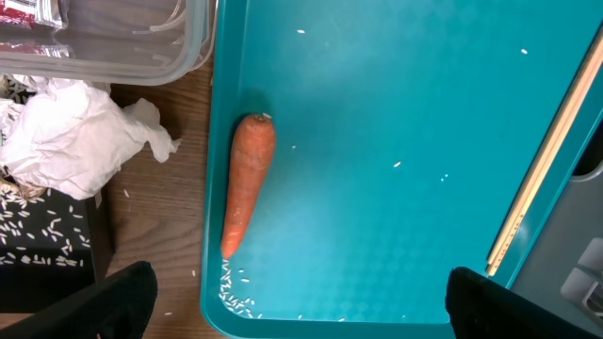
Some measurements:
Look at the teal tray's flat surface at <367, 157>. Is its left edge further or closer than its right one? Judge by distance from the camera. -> closer
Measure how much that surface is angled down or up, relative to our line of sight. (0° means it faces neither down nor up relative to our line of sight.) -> down by 22 deg
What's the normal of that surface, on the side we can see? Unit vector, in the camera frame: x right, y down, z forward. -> x=0.10, y=0.39, z=-0.92
